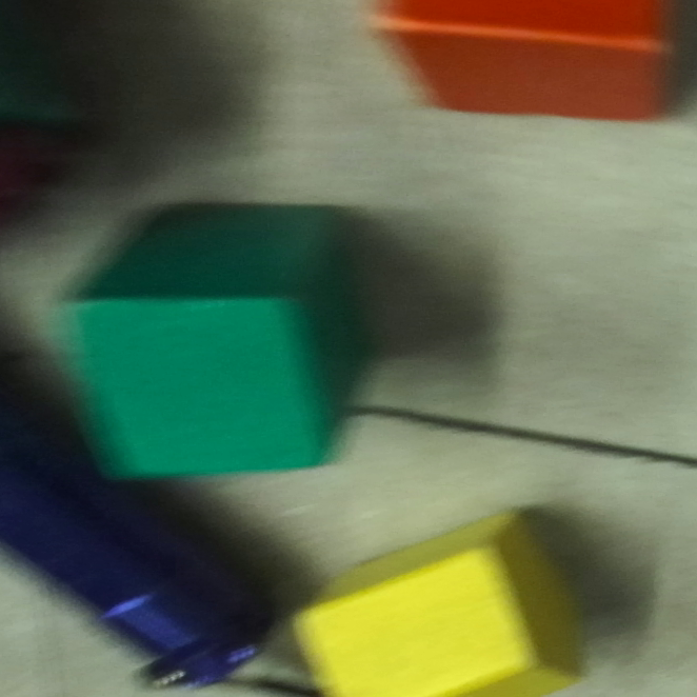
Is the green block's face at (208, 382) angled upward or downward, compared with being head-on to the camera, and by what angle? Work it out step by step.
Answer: Normal (right, down, forward): [-0.20, 0.43, -0.88]
Result: 29° down
